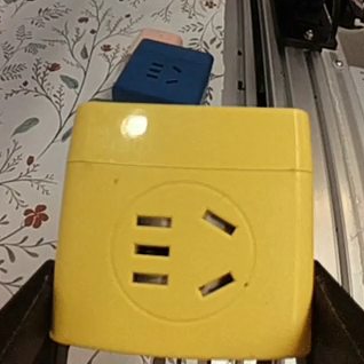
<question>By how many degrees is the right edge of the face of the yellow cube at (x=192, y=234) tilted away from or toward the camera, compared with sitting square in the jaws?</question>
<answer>3 degrees toward</answer>
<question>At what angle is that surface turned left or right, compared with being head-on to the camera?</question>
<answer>1 degree left</answer>
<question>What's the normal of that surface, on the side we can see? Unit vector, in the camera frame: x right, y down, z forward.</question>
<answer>[-0.05, -0.17, -0.98]</answer>
